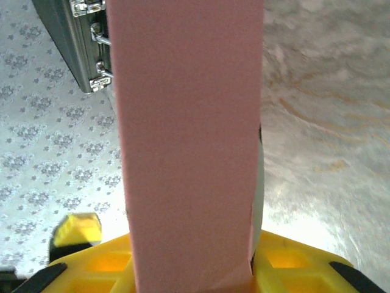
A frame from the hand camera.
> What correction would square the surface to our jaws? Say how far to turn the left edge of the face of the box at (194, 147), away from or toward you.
Turn it away from me by 6 degrees.
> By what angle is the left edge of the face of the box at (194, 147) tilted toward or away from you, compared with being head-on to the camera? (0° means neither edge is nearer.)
Toward by 6 degrees.
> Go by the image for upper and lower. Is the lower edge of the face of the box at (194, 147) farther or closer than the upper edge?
Farther.
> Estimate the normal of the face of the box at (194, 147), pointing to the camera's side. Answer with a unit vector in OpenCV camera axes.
(0.10, 0.20, -0.98)
